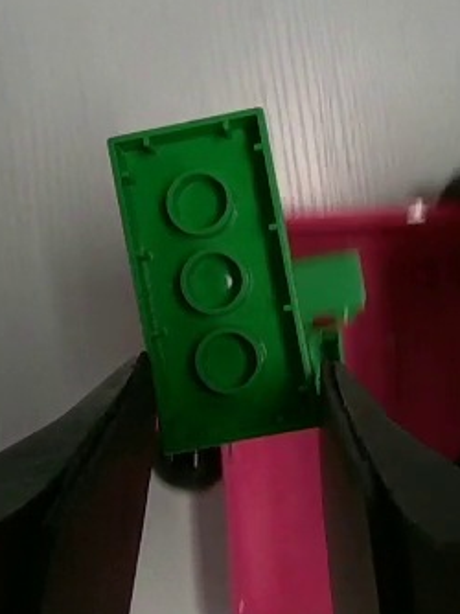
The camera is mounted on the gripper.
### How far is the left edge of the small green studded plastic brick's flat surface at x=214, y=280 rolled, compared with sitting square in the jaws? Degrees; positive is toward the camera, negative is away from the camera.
3

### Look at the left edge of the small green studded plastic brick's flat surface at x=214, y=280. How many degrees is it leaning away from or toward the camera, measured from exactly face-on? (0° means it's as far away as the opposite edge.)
away from the camera by 1°

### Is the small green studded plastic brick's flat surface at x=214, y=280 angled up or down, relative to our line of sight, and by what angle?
up by 2°

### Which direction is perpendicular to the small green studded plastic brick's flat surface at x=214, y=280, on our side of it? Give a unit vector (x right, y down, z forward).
(0.00, 0.00, -1.00)

